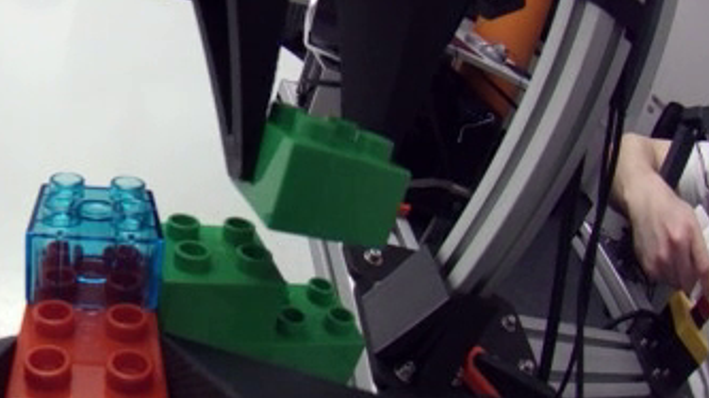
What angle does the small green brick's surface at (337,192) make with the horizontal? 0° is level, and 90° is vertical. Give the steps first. Normal (right, down, forward): (0.47, 0.30, -0.83)
Up: (0.42, -0.77, -0.48)
Result: 69°.
